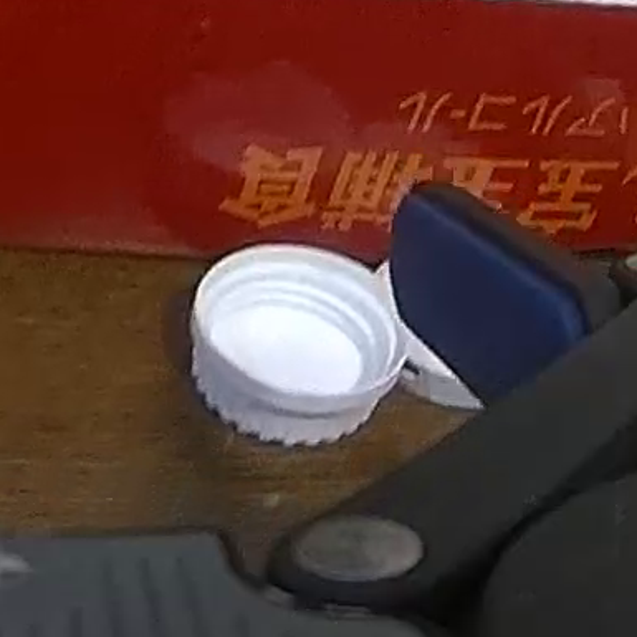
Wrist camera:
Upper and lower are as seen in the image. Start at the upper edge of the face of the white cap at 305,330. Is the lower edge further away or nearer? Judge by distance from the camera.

Nearer.

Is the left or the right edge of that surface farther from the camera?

The right edge.

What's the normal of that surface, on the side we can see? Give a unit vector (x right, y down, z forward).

[0.30, -0.69, -0.66]

